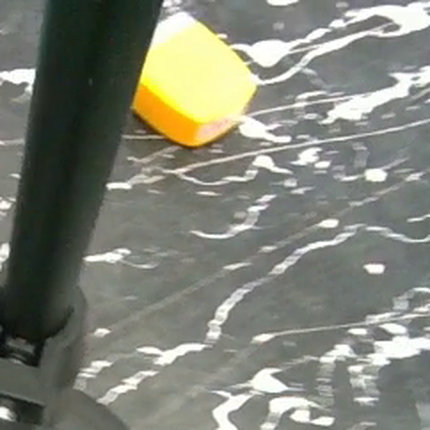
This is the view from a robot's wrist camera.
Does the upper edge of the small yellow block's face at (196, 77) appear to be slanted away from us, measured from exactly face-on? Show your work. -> Normal (right, down, forward): x=0.30, y=-0.52, z=-0.80
Result: yes
